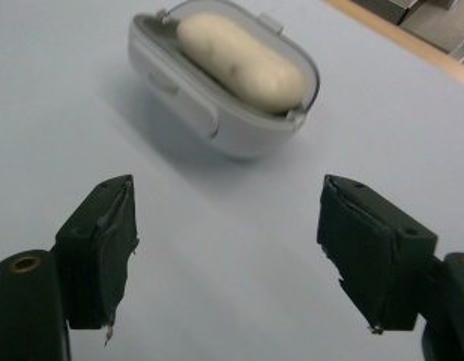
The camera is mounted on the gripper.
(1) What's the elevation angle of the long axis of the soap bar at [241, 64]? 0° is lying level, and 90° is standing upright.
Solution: 2 degrees
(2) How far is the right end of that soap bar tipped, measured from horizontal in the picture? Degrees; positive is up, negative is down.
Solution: -38
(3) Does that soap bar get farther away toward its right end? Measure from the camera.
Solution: no
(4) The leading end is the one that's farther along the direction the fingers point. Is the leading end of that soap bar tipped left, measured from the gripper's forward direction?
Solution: yes
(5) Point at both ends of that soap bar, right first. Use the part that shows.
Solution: [296, 107] and [182, 18]
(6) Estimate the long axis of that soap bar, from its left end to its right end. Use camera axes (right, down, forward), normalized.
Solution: [0.71, 0.67, -0.24]
